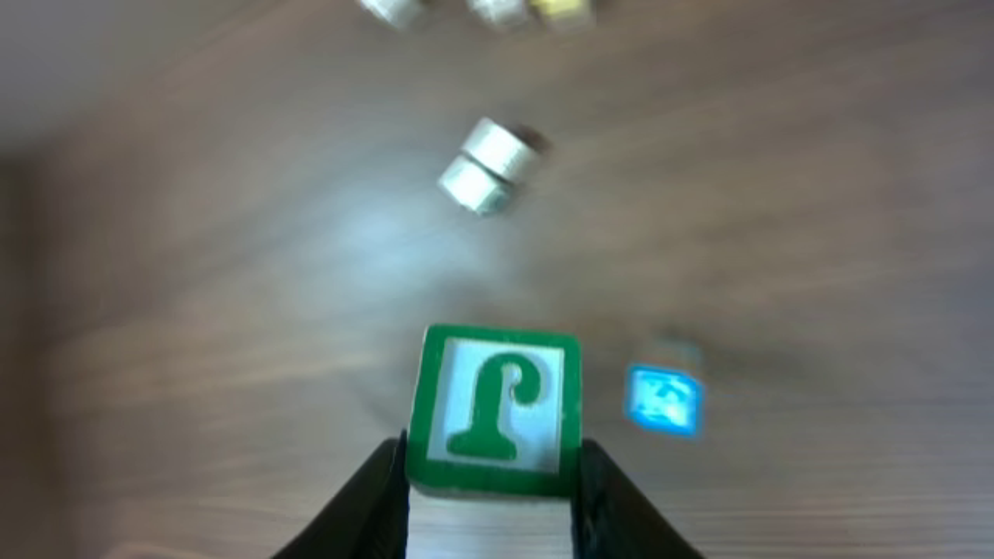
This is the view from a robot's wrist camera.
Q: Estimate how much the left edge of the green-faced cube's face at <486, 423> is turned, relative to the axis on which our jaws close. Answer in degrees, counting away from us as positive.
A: 1
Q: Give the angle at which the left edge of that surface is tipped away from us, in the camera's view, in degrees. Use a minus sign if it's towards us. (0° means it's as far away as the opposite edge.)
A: 2
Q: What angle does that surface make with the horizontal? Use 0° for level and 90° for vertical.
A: 38°
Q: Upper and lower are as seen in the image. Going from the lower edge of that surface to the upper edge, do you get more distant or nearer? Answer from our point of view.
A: More distant
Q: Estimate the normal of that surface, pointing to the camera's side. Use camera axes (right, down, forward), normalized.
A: (-0.01, -0.50, -0.87)
